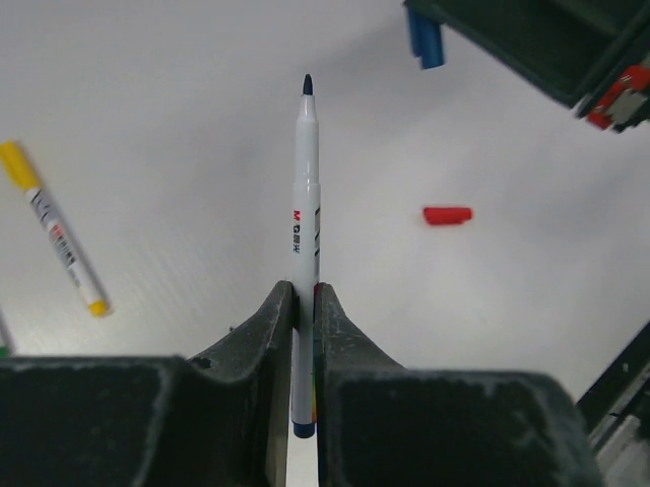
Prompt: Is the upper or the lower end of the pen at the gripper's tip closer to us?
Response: The upper end

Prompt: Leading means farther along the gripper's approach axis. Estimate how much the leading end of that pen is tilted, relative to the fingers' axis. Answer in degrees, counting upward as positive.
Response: 46

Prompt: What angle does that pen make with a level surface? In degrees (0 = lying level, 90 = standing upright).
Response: 22 deg

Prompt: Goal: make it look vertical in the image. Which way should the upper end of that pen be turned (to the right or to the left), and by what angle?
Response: Turn it to the left by 1 deg

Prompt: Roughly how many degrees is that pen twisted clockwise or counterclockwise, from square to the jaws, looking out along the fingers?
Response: Clockwise by 2 deg

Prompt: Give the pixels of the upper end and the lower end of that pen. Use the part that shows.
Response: x=308, y=74 and x=302, y=437

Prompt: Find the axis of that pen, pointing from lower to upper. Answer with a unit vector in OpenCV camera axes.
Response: x=0.02, y=-1.00, z=-0.09

